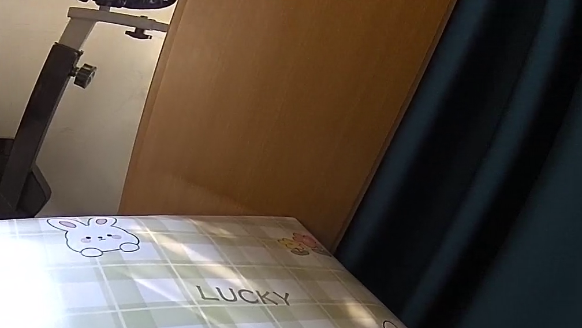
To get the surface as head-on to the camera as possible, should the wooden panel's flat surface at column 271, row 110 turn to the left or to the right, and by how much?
Turn it to the left by 5 deg.
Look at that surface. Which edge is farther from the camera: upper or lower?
The lower edge.
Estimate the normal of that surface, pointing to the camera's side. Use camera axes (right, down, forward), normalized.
(0.12, 0.28, -0.95)
